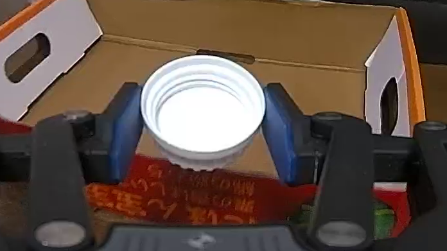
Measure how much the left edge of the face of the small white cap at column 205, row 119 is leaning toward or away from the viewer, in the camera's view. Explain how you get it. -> Normal (right, down, forward): [-0.01, -0.54, -0.84]
Result: 3° away from the viewer
